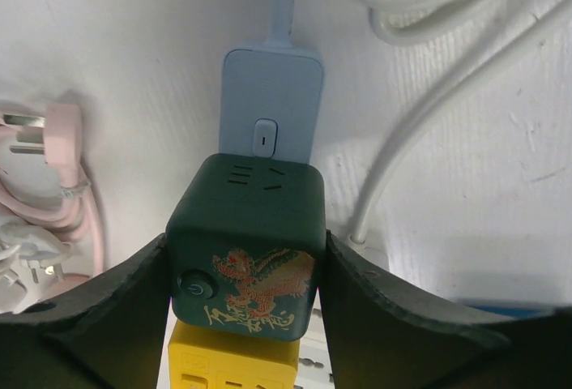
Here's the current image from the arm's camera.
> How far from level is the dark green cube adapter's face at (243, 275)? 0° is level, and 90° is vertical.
5°.
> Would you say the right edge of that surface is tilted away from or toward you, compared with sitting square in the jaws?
Toward.
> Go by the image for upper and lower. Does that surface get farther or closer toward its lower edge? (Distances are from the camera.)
Farther.
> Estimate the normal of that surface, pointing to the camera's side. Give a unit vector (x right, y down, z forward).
(-0.06, 0.48, -0.88)
